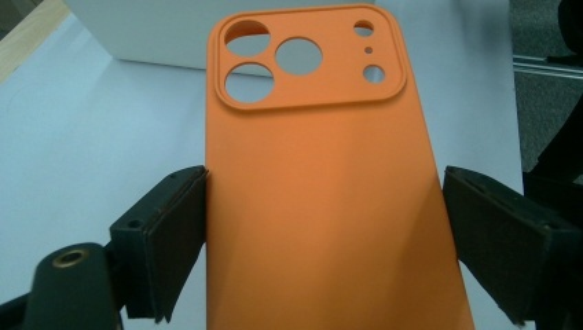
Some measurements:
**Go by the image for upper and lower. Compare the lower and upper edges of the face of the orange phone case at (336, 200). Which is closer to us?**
lower

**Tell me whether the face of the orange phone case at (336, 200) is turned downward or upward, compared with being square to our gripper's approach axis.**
up

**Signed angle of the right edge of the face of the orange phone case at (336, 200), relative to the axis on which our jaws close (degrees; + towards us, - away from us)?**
-1

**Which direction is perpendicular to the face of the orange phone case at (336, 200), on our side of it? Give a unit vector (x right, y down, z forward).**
x=0.01, y=-0.32, z=-0.95

